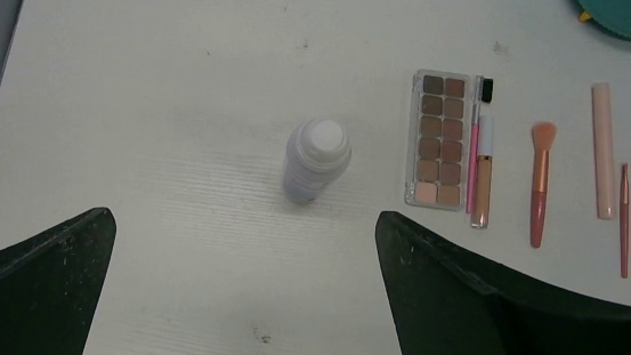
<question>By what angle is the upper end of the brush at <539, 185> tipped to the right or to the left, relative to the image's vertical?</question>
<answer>4 degrees to the right.</answer>
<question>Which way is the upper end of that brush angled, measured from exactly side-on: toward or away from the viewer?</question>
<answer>Away from the viewer.</answer>
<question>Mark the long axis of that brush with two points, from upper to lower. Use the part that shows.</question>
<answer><543, 122> and <535, 248></answer>
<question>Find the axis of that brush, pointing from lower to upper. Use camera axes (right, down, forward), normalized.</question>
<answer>[0.17, -0.97, 0.20]</answer>
